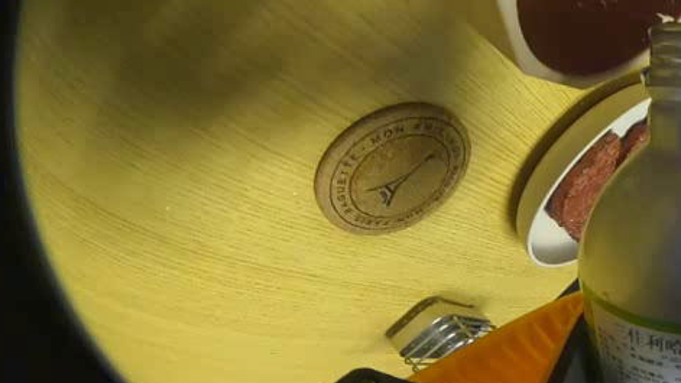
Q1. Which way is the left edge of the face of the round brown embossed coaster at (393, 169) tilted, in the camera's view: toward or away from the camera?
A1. Toward

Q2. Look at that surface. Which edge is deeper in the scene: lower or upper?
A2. Lower

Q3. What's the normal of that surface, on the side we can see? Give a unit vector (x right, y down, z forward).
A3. x=0.35, y=0.61, z=-0.71

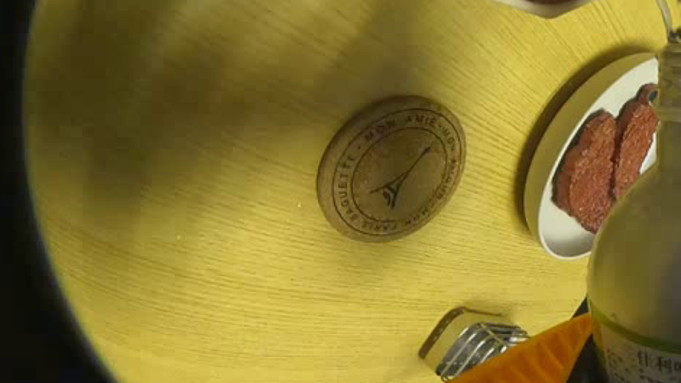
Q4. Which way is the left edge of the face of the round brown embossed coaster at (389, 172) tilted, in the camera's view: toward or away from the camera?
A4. Toward

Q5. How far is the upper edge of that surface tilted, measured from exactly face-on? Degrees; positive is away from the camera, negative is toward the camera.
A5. -29

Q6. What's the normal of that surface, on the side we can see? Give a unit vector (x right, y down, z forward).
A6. x=0.40, y=0.45, z=-0.79

